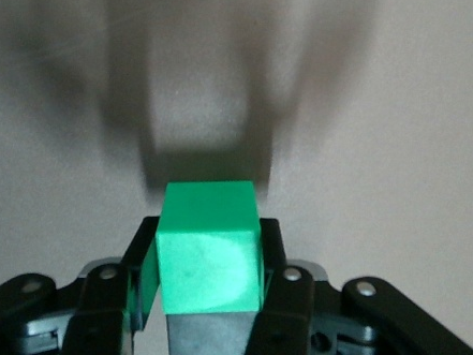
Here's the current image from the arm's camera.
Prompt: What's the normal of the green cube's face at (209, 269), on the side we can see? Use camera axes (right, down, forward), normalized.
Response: [0.00, 0.37, -0.93]

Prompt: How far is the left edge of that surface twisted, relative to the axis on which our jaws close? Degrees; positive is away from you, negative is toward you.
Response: 0

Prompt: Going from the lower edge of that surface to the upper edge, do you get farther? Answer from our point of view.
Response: No.

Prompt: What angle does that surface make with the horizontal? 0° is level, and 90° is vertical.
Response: 12 deg.

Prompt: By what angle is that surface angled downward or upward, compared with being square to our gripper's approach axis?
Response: Downward by 7 deg.

